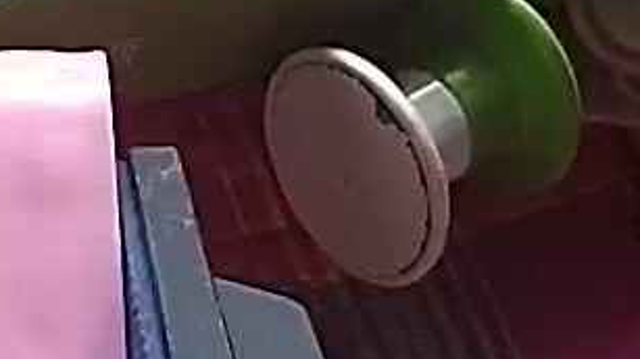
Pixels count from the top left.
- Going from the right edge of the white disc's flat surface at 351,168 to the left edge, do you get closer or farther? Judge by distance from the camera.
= farther
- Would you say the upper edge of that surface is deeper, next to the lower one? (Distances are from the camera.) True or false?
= false
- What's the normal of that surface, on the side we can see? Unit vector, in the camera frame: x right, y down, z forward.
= x=-0.72, y=0.41, z=-0.55
